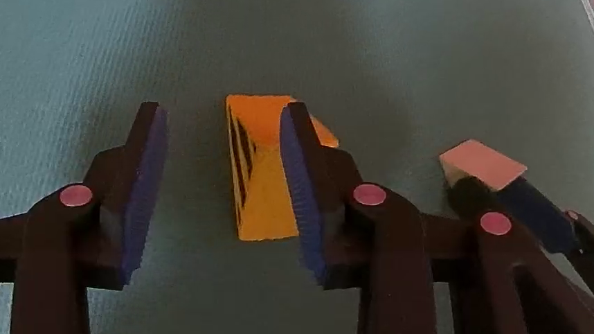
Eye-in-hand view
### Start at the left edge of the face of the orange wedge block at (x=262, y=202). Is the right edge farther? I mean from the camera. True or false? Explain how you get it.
Normal (right, down, forward): [0.22, 0.55, -0.81]
Result: true

